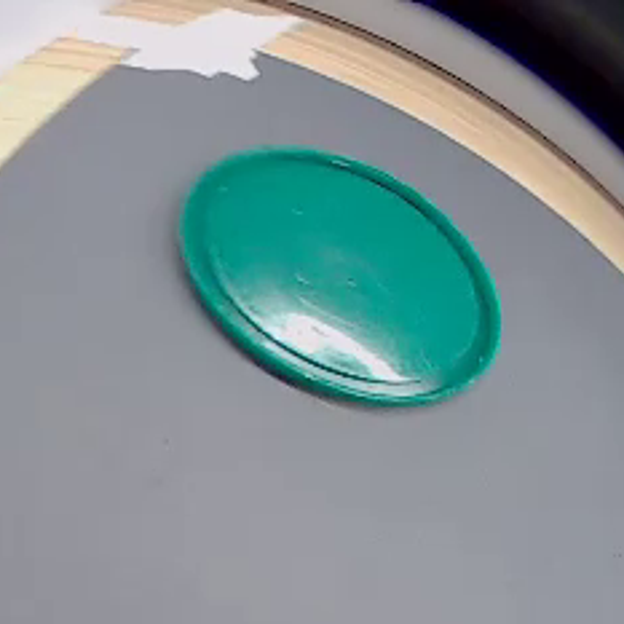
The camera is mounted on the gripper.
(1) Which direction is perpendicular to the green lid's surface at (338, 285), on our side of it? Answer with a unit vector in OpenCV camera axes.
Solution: [0.22, -0.49, -0.84]
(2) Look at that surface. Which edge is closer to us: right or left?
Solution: the left edge
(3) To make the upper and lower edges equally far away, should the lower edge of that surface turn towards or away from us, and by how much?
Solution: turn it 33 degrees away from us
